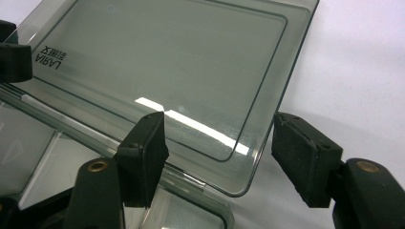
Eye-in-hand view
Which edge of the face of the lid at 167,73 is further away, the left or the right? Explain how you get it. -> Normal (right, down, forward): (-0.21, -0.22, -0.95)
Result: left
